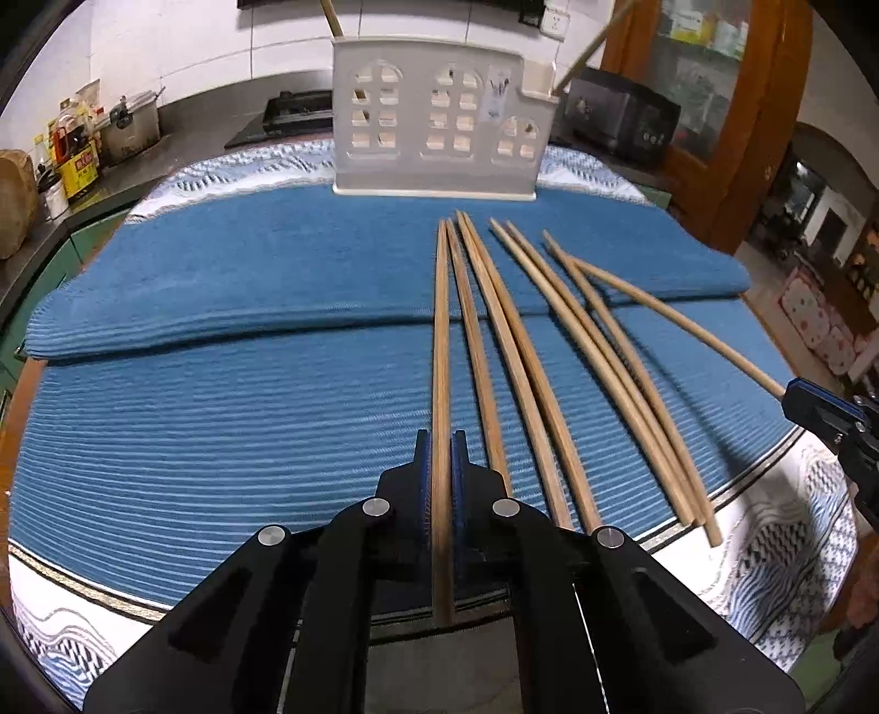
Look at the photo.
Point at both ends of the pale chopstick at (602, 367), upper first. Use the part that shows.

(491, 221) and (689, 524)

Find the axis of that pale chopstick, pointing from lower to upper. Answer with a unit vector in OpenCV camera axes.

x=-0.35, y=-0.78, z=0.52

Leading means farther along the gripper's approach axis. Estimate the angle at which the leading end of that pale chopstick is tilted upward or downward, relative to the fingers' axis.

upward by 41 degrees

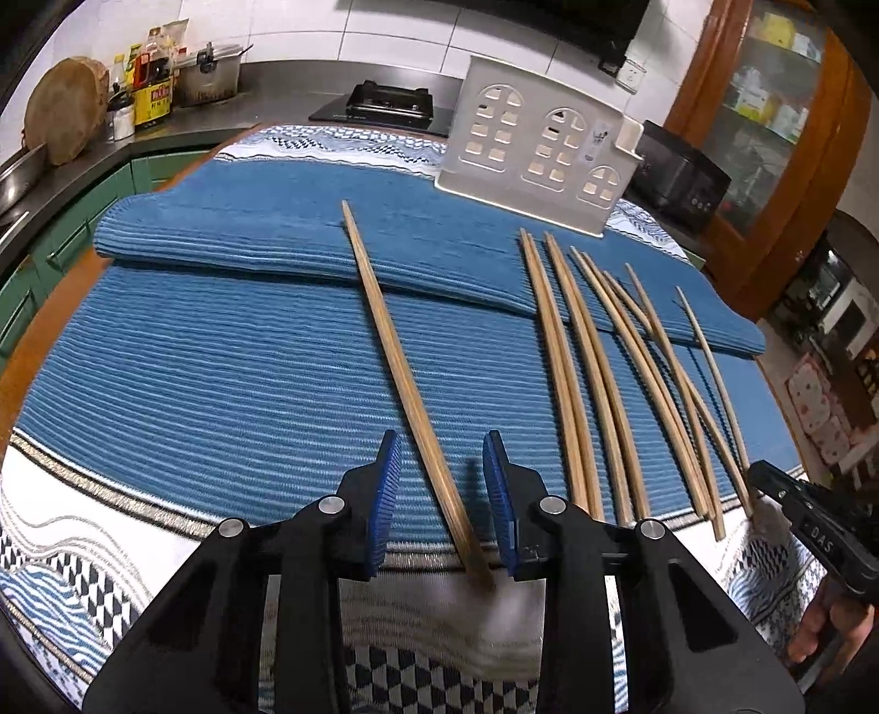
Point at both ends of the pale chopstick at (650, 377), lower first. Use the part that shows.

(704, 516) and (574, 247)

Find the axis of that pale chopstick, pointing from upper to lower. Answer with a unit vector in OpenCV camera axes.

x=0.16, y=0.81, z=-0.57

